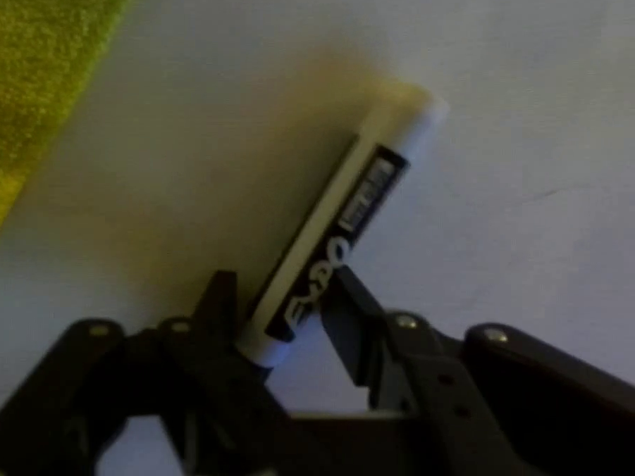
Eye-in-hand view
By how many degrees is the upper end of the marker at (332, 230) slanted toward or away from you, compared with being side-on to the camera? 4 degrees toward me
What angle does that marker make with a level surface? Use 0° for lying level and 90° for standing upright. 1 degree
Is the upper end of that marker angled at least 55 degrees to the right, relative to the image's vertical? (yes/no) no
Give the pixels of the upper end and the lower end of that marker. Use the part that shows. (424, 90) and (248, 359)
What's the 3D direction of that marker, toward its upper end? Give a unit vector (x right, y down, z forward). x=0.53, y=-0.84, z=-0.08
